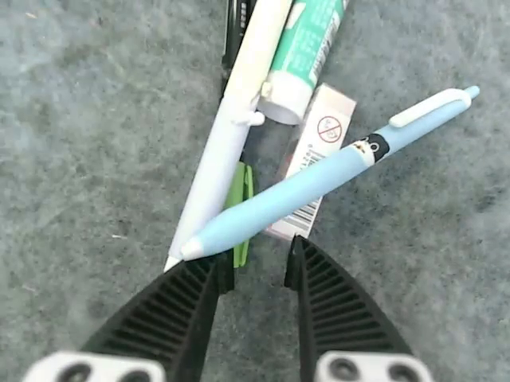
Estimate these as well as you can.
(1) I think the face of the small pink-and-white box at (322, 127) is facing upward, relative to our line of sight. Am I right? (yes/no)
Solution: yes
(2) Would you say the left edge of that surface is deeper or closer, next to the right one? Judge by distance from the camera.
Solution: closer
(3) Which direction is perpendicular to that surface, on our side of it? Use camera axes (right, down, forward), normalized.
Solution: x=0.17, y=-0.09, z=-0.98
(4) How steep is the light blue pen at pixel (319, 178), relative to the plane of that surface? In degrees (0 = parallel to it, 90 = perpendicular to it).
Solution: 3°
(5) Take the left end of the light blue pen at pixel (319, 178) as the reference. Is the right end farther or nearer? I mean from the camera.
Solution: farther
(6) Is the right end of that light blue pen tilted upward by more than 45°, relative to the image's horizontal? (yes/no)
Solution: no
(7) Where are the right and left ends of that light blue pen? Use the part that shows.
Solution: (478, 86) and (182, 257)
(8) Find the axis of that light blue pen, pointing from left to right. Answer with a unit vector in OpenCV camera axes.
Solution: x=0.85, y=-0.47, z=0.24
